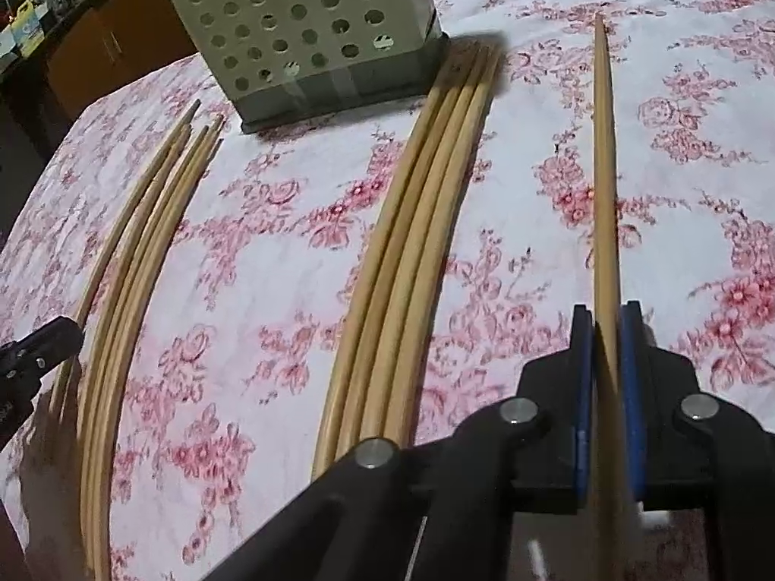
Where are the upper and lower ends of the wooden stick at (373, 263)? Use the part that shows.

(457, 53) and (322, 480)

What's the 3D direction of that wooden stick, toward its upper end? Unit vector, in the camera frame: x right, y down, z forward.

[0.27, -0.87, 0.40]

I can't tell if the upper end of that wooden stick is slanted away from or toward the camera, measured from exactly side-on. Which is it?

Away from the camera.

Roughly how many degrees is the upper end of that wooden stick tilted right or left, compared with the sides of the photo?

18 deg right.

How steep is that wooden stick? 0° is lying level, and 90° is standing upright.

2 deg.

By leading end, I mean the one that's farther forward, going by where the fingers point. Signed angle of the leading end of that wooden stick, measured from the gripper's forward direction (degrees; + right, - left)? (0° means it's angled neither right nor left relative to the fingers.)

2

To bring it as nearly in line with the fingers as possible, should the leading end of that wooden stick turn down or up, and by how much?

Turn it 36 deg down.

